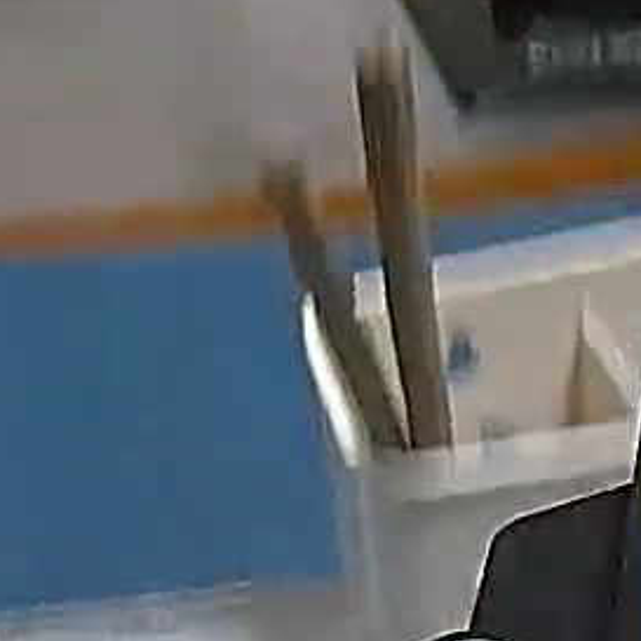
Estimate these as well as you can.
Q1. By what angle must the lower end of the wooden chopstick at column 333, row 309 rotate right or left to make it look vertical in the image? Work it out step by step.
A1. Ends: lower column 396, row 456; upper column 274, row 160
Result: turn it left by 22°

